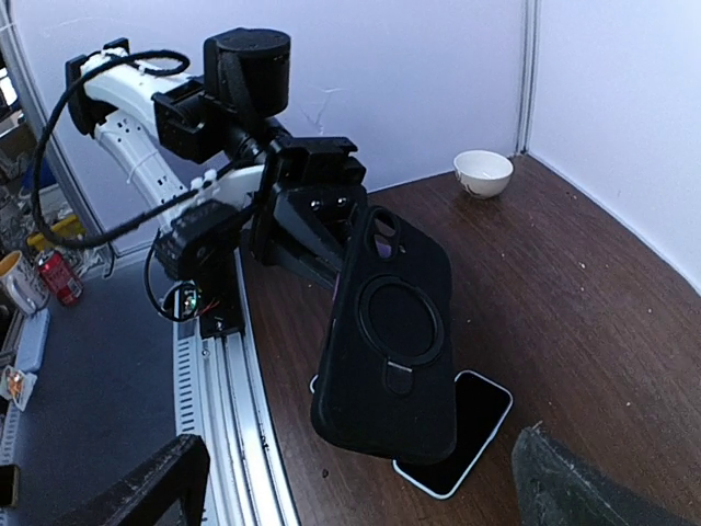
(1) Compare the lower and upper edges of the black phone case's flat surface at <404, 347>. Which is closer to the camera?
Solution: lower
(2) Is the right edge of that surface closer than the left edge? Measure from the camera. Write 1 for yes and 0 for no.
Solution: 0
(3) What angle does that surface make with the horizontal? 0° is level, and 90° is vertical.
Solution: 35°
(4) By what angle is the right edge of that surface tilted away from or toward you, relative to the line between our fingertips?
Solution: 29° away
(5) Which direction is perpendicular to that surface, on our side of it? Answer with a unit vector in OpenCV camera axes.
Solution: x=0.46, y=-0.54, z=-0.71
